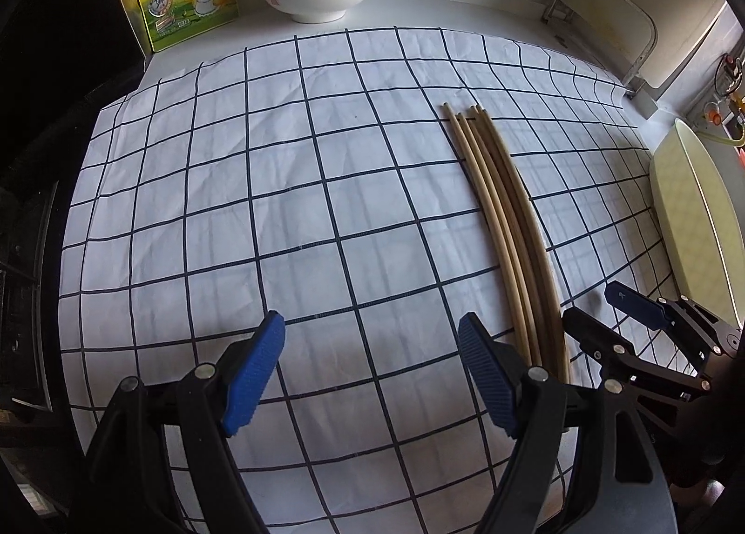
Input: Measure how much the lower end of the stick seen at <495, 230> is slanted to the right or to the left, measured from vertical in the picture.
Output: 17° to the right
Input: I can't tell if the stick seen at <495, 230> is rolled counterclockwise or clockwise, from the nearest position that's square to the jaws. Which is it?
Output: counterclockwise
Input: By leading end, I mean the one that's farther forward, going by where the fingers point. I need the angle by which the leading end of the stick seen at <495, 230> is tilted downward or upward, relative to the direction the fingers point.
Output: 55° upward
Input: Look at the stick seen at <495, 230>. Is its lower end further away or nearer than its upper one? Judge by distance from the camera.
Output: nearer
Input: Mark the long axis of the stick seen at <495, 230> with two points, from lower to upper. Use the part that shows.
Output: <526, 363> and <446, 103>
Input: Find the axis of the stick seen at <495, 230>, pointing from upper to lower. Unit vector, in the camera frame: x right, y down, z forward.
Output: [0.16, 0.95, -0.25]
